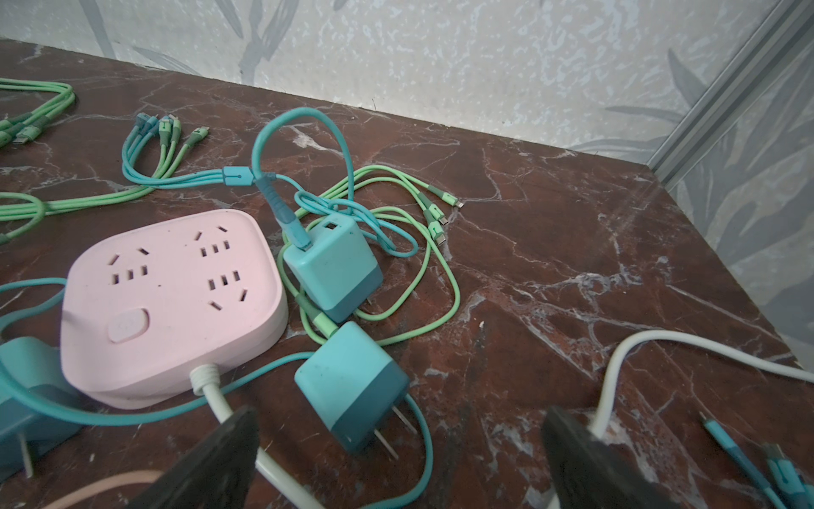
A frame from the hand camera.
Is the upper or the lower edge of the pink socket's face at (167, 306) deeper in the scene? the upper edge
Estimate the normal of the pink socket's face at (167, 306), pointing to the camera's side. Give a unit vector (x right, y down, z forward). [0.16, -0.67, -0.73]
